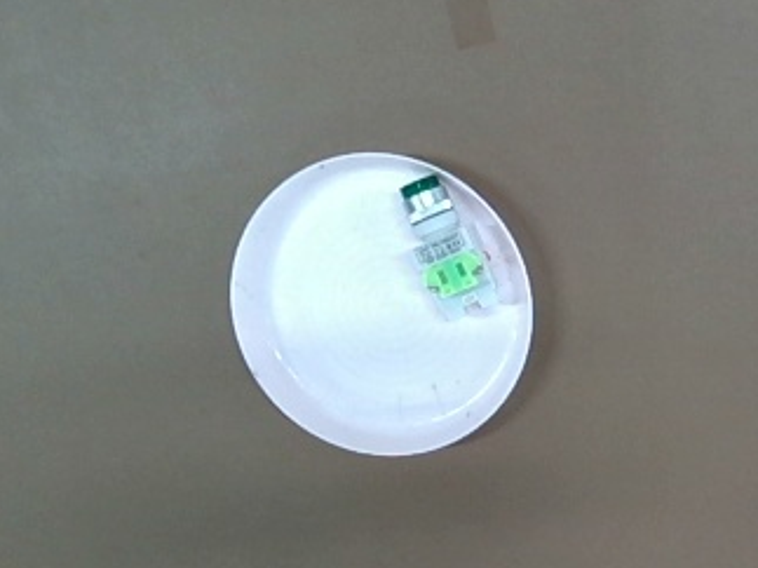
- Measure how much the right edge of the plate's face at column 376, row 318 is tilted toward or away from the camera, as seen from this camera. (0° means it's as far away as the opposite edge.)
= toward the camera by 19 deg
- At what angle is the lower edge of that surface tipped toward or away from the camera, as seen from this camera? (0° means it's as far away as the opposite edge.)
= away from the camera by 12 deg
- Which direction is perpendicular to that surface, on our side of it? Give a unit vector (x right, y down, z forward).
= (-0.31, 0.16, -0.94)
